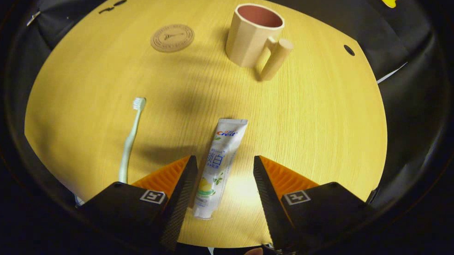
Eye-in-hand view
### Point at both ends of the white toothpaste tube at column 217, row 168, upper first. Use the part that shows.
column 234, row 116 and column 199, row 218

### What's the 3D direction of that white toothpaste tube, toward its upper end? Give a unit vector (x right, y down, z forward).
[0.26, -0.95, 0.19]

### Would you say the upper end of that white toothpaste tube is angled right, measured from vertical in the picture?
yep

